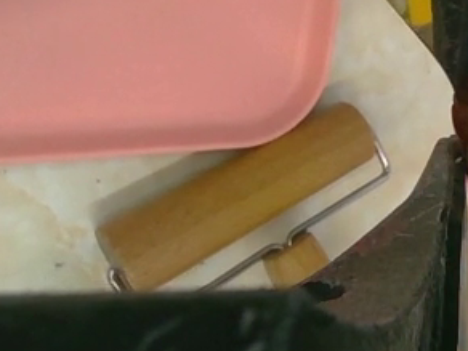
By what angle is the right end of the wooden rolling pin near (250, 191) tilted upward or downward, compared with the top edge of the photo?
29 deg upward
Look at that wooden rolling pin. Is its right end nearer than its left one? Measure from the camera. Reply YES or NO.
NO
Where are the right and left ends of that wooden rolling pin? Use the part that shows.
(367, 125) and (113, 267)
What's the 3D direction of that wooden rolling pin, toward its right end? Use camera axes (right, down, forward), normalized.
(0.85, -0.47, 0.23)
